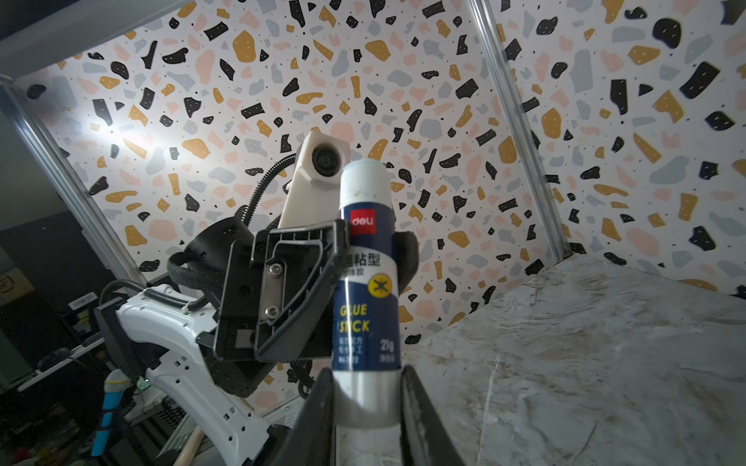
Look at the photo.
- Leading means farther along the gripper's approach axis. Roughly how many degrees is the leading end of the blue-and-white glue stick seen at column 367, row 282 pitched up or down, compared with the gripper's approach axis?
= 44 degrees up
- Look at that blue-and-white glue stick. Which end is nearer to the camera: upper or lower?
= The lower end
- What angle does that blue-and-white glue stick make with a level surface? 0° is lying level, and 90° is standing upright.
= 50 degrees
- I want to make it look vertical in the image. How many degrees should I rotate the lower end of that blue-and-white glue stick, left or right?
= 0 degrees
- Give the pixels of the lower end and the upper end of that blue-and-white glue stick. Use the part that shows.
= column 366, row 428 and column 368, row 159
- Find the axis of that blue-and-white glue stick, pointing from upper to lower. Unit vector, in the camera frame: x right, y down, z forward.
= [0.00, 0.95, -0.32]
